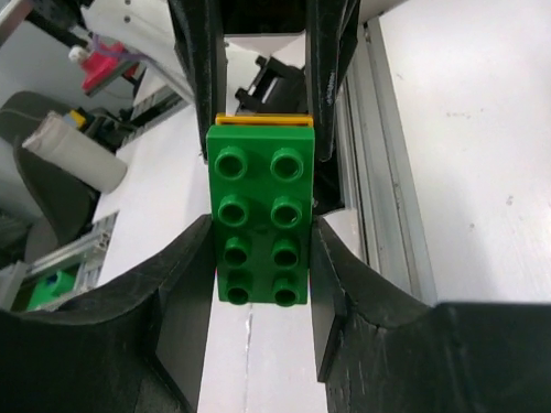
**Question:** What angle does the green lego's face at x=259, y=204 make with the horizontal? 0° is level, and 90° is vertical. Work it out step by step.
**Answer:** Normal (right, down, forward): [-0.06, 0.50, -0.87]
Up: [-0.59, -0.48, -0.65]
Result: 69°

